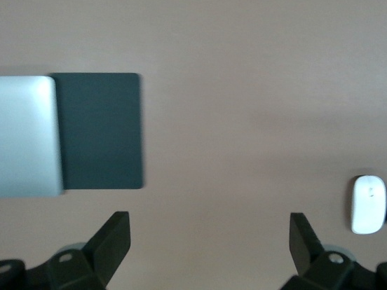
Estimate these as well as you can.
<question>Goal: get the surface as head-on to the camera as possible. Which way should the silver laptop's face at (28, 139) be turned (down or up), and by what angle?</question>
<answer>Turn it 11 degrees up</answer>
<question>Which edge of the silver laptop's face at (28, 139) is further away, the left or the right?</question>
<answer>Left</answer>
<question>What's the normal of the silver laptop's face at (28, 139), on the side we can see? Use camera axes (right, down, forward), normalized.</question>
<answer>(-0.08, 0.19, -0.98)</answer>
